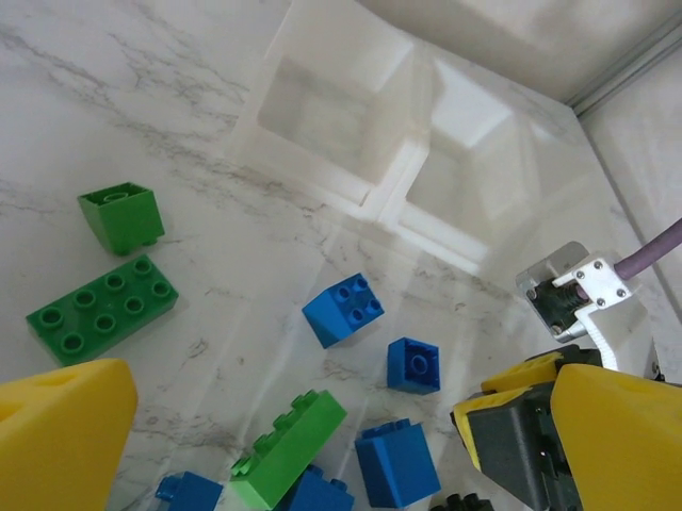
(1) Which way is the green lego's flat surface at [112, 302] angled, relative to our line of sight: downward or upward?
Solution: Upward
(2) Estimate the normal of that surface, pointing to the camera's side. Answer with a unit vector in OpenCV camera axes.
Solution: [0.49, -0.44, -0.75]
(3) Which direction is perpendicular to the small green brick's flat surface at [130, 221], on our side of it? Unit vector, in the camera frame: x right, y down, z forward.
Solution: [0.74, 0.30, -0.60]
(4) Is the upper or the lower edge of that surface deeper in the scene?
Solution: The lower edge
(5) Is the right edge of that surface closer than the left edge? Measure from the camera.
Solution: No
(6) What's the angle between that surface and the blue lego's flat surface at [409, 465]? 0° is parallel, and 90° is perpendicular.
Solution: 48 degrees
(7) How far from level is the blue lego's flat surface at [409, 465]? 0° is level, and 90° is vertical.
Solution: 1 degree
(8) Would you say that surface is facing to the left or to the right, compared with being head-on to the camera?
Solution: To the right
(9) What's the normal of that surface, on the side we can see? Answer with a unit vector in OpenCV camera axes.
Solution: [0.46, -0.45, -0.77]
